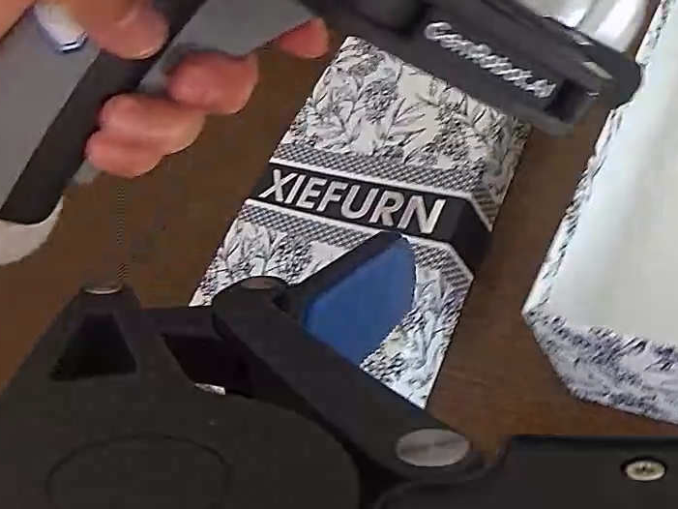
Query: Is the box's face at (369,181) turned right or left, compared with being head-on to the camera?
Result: Left
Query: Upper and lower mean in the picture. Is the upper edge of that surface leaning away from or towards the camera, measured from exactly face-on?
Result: Away from the camera
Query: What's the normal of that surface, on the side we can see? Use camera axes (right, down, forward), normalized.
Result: (-0.44, -0.51, -0.74)
